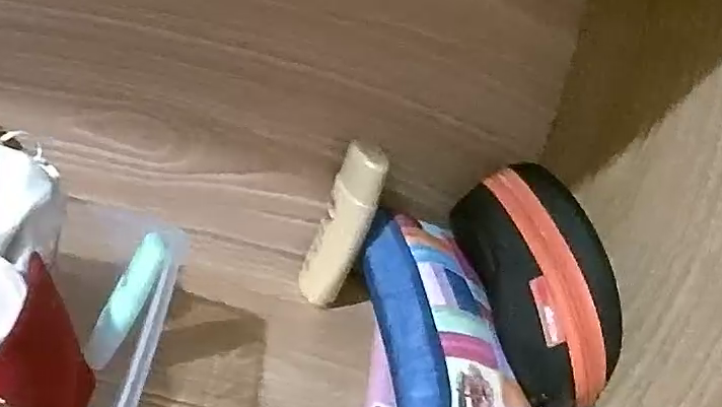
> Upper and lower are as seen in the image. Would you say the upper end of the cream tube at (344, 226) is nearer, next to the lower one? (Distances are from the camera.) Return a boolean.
True
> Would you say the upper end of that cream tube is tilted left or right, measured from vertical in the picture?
Right
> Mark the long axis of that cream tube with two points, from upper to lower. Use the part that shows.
(373, 145) and (311, 305)
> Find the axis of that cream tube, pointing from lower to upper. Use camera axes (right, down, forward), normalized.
(0.36, -0.85, -0.39)
